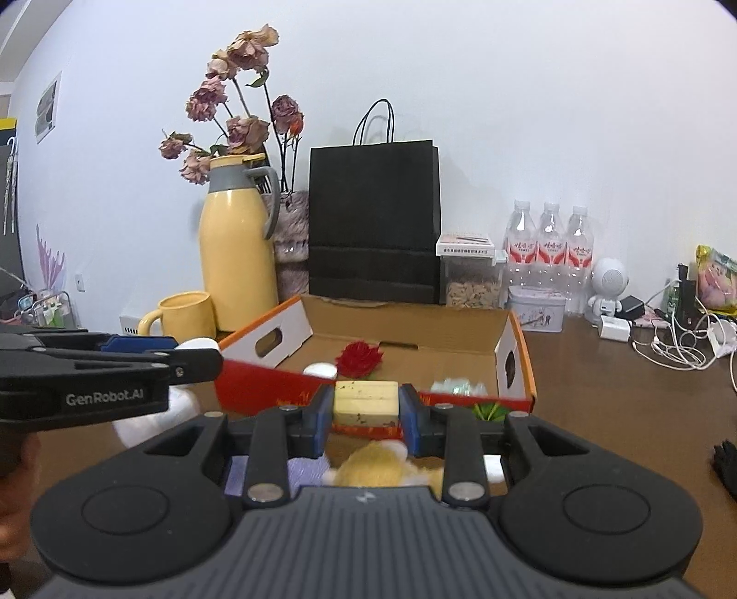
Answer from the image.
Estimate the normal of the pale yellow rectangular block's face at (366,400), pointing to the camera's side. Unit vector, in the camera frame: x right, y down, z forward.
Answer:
[0.01, -0.78, -0.63]
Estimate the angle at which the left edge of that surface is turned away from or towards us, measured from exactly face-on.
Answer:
1° towards
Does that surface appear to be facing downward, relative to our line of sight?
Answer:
nope
